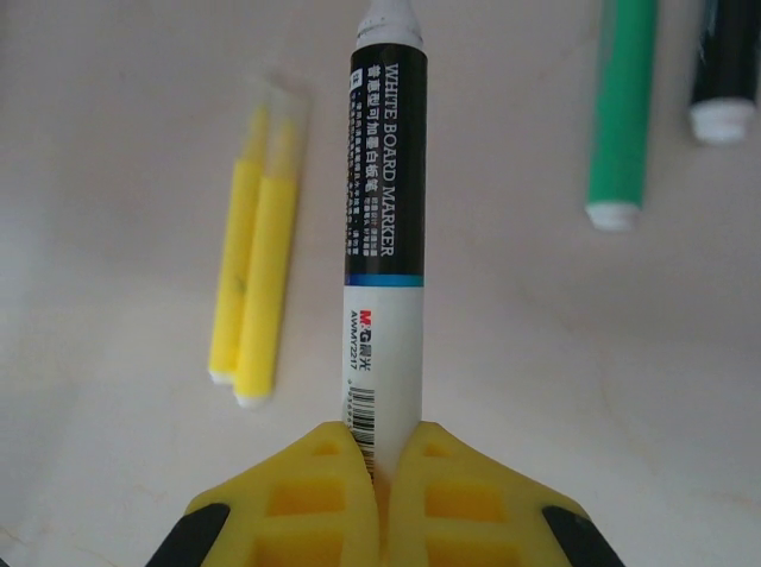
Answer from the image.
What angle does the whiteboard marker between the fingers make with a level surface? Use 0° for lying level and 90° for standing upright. 1 degree
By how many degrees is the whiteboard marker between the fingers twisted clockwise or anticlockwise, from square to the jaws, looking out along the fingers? 0 degrees
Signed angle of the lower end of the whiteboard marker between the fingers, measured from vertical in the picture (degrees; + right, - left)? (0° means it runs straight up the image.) -1
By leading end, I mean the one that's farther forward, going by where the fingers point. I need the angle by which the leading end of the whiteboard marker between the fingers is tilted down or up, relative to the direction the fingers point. up by 64 degrees
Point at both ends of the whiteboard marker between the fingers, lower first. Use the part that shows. (383, 489) and (388, 0)
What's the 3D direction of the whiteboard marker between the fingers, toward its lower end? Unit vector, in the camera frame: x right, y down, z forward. [-0.01, 1.00, 0.01]
